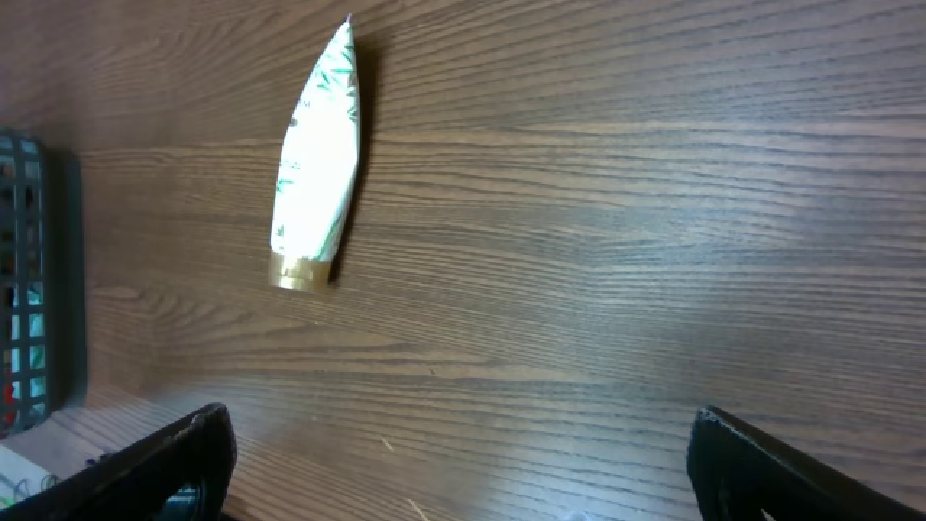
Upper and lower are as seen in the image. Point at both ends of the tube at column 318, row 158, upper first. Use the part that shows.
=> column 345, row 16 and column 293, row 289
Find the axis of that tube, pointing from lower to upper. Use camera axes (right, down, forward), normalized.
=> [0.22, -0.97, -0.11]
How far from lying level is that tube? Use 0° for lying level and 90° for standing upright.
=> 0°
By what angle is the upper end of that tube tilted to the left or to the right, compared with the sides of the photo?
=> 11° right
